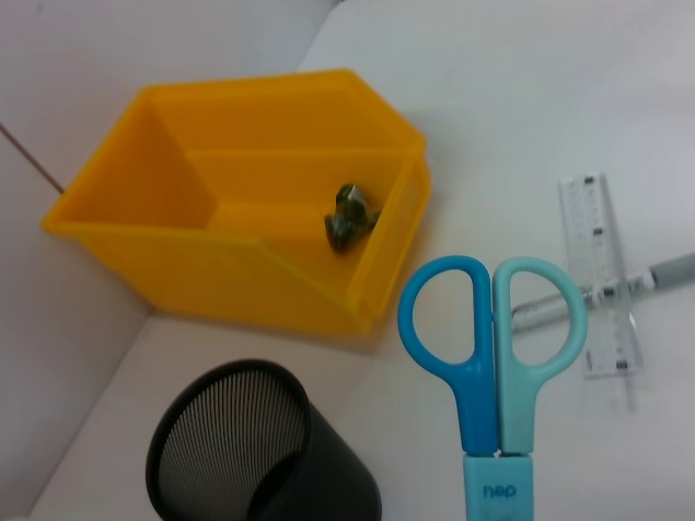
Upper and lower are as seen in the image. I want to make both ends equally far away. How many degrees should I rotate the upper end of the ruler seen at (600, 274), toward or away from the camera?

Turn it 45° toward the camera

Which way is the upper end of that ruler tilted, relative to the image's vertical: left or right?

Left

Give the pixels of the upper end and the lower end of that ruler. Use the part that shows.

(578, 176) and (623, 375)

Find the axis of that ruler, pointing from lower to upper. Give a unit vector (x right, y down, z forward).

x=0.11, y=-0.69, z=0.72

